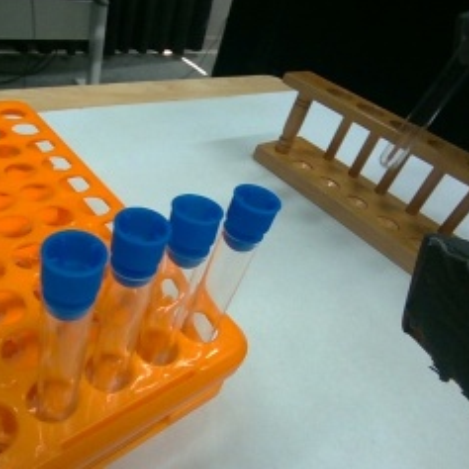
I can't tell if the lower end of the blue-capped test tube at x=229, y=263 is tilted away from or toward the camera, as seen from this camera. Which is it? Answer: away from the camera
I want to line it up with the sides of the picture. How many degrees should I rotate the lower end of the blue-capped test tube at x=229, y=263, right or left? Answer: turn it right by 24 degrees
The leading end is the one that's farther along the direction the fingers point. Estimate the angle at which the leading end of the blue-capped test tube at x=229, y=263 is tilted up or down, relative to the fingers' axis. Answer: down by 69 degrees
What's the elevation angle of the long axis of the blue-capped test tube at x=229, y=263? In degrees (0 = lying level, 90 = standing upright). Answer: 88 degrees
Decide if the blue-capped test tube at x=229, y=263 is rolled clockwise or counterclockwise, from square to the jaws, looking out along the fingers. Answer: clockwise
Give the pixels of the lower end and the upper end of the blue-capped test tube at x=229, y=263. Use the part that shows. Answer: x=195, y=338 and x=263, y=187
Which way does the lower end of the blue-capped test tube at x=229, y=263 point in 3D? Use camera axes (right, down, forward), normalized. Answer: x=-0.33, y=0.76, z=0.56
